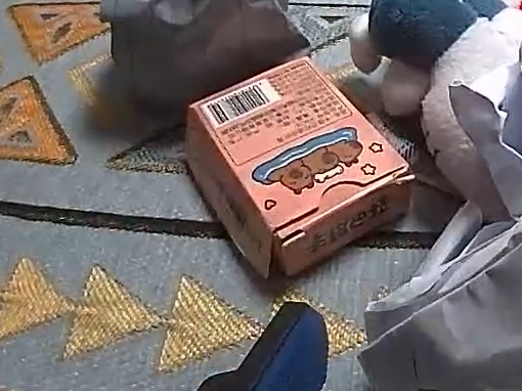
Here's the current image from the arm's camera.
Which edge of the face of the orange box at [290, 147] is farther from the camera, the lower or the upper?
Upper
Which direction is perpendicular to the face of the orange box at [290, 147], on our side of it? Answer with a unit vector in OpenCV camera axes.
(-0.13, -0.65, -0.75)
